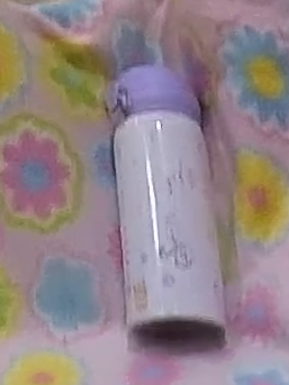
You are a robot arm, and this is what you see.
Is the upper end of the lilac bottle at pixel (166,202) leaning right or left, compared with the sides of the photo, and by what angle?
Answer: left by 5°
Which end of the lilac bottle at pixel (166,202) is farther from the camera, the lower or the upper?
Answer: upper
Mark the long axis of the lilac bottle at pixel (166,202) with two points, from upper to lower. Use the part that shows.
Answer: (149,65) and (176,341)
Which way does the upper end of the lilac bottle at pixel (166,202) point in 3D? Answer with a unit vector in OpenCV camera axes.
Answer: (-0.05, -0.89, 0.45)
